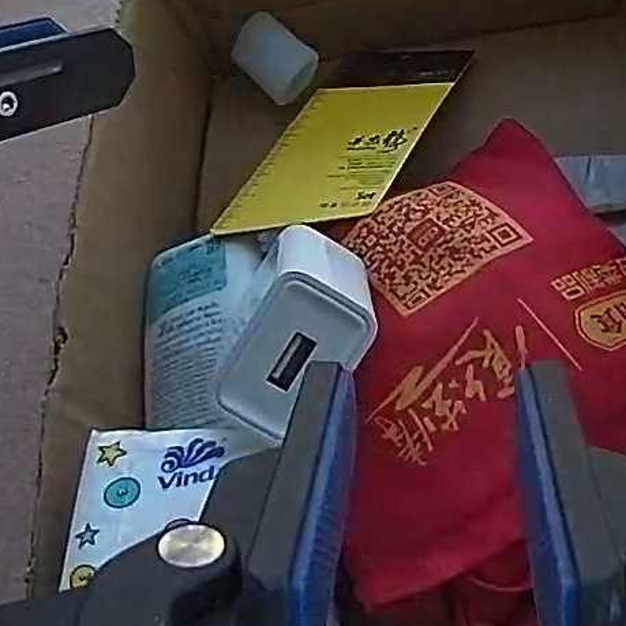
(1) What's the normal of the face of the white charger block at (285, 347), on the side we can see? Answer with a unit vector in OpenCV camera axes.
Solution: x=-0.07, y=0.24, z=-0.97
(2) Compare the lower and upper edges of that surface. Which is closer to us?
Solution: Upper
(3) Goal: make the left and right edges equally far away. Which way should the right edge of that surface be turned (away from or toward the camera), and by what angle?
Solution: Turn it away from the camera by 6°
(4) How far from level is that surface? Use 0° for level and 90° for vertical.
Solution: 40°
